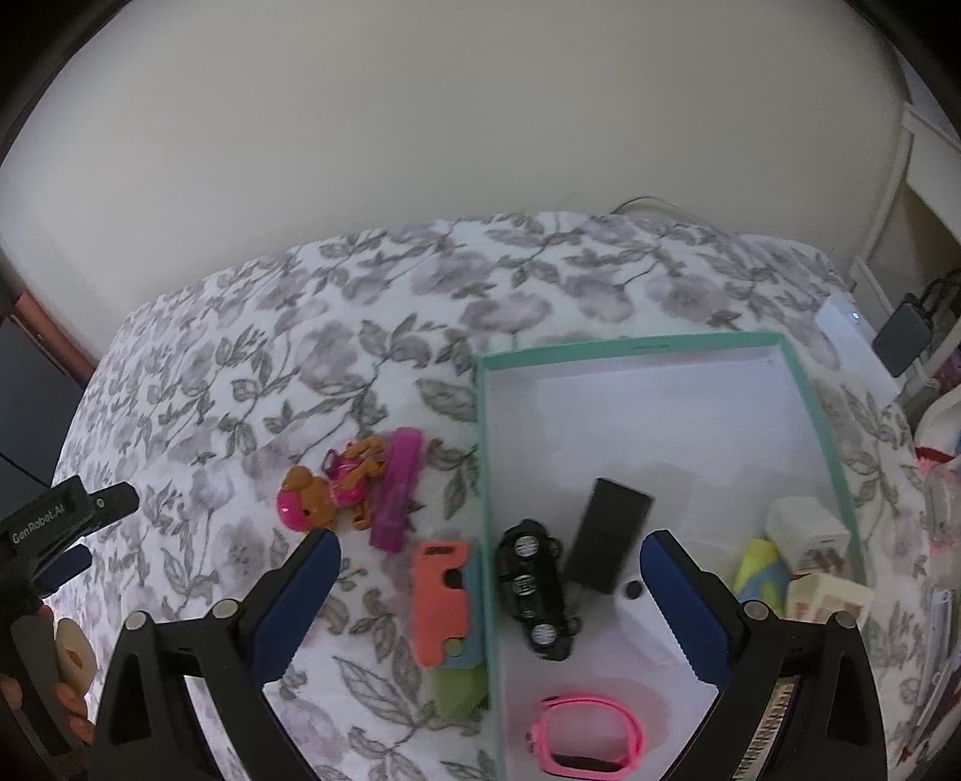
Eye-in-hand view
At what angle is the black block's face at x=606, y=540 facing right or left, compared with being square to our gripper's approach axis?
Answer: 16° left
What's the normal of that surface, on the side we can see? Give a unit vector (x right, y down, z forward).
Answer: (-0.22, -0.47, -0.86)
